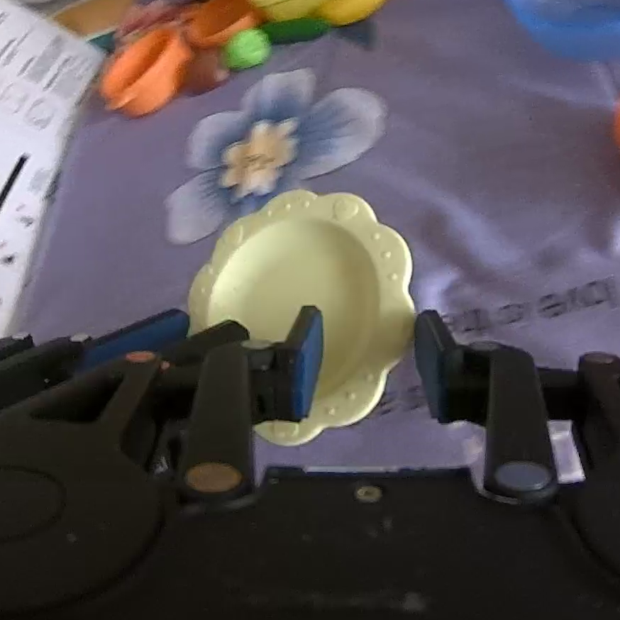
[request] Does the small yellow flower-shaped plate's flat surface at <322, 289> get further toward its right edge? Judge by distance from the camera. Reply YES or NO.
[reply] NO
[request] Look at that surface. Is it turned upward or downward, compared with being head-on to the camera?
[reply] up
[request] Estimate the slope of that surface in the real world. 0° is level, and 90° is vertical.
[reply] 4°
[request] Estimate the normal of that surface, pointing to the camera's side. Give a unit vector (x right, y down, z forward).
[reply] x=-0.53, y=-0.32, z=-0.79
